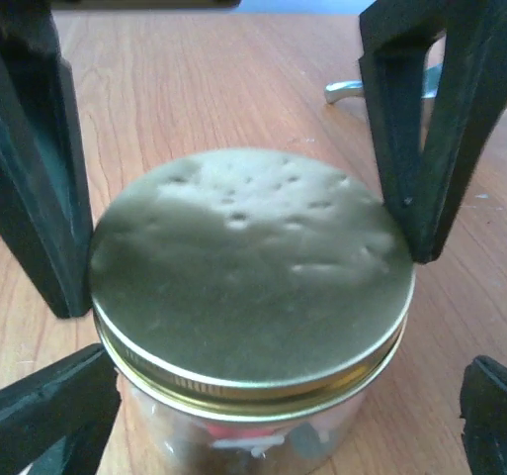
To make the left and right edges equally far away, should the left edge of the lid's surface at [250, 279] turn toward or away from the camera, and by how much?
0 degrees

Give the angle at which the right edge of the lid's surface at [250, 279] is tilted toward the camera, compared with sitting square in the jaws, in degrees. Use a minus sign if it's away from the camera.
-4

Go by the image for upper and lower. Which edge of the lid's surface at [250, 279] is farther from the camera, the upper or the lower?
upper

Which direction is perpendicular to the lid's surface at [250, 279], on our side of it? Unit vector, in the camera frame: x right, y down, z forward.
x=0.01, y=-0.73, z=-0.68

